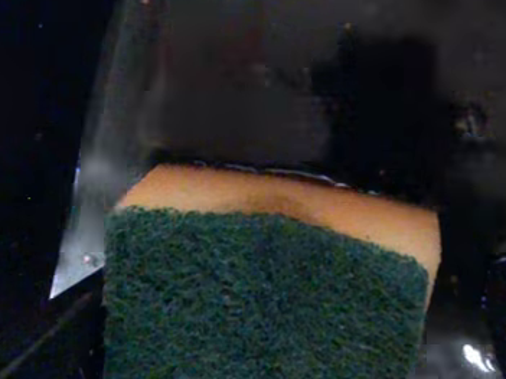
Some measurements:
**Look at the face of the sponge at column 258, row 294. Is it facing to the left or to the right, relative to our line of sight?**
Left.

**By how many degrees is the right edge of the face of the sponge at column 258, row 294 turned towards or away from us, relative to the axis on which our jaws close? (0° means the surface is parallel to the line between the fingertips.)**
Towards by 5 deg.

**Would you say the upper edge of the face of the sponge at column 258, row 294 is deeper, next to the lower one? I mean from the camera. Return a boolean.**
False

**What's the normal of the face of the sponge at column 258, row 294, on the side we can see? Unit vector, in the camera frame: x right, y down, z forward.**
[-0.21, 0.23, -0.95]

